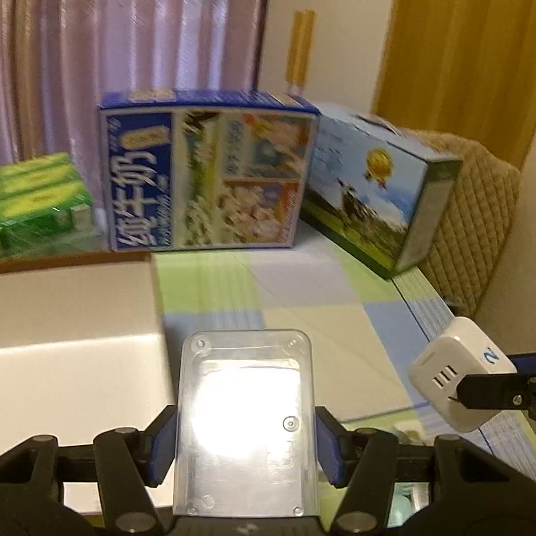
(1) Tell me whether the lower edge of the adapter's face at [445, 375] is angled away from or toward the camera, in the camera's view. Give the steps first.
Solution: Normal (right, down, forward): (-0.71, 0.17, -0.69)
Result: Away.
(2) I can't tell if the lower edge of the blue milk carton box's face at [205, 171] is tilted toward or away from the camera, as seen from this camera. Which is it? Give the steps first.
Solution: Normal (right, down, forward): (0.24, 0.61, -0.76)
Result: Away.
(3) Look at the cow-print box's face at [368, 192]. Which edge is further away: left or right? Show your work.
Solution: Normal (right, down, forward): (-0.78, 0.29, -0.55)
Result: Left.
